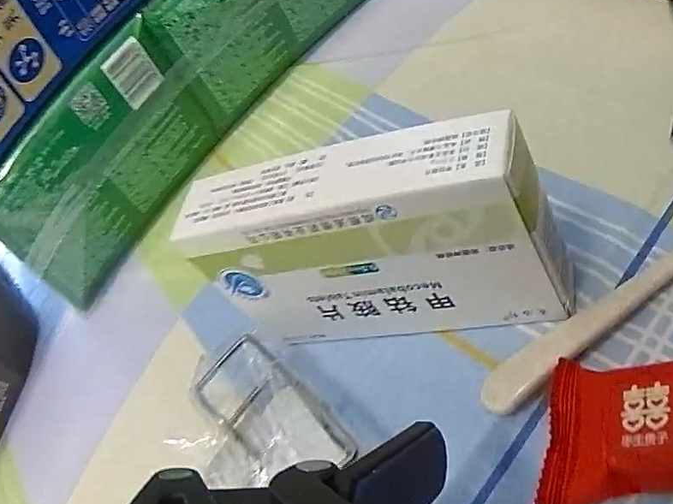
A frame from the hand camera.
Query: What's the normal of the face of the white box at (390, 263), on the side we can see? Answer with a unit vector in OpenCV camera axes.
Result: [-0.22, 0.81, -0.55]
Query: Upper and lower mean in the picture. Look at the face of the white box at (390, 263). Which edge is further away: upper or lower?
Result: lower
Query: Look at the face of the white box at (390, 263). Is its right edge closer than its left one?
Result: yes
